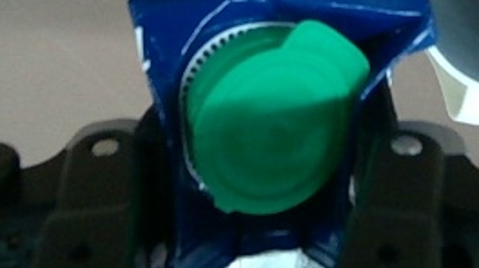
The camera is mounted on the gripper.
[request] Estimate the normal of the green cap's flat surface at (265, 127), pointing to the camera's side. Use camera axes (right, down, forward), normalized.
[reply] [0.04, 0.39, -0.92]
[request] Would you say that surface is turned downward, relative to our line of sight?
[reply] yep
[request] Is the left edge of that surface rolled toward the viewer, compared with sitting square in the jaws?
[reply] yep
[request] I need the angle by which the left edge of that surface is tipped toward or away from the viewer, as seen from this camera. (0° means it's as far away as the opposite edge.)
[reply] 5° toward
